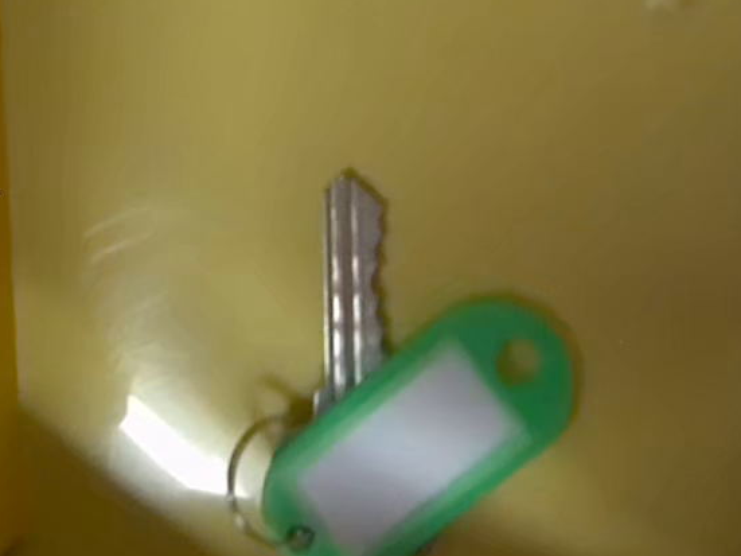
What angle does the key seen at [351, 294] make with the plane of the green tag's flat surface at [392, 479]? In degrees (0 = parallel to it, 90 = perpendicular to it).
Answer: 4°
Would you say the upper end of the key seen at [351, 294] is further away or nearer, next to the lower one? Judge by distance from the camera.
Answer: nearer
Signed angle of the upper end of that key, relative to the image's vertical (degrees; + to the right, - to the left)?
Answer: 1
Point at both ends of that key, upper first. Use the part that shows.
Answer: [354, 172] and [349, 416]
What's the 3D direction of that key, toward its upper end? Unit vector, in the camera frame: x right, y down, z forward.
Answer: x=0.02, y=-0.99, z=-0.15
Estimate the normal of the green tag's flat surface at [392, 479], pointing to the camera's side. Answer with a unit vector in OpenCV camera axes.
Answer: x=-0.11, y=0.21, z=-0.97
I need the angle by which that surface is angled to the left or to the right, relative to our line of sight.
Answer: left by 6°
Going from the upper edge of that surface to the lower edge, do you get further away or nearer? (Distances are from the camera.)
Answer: further away
